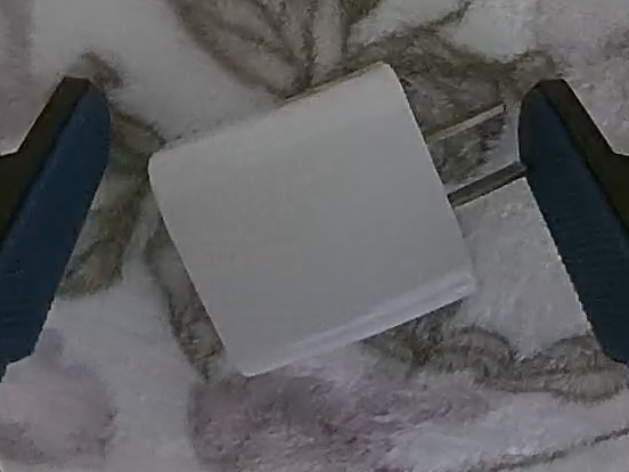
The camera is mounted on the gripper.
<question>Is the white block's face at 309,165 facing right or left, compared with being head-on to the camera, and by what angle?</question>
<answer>right by 4 degrees</answer>
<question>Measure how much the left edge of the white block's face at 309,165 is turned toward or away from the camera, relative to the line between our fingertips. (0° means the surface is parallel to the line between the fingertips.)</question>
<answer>toward the camera by 3 degrees</answer>
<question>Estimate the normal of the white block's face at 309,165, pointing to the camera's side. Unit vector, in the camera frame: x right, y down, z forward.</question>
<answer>x=0.08, y=0.17, z=-0.98</answer>
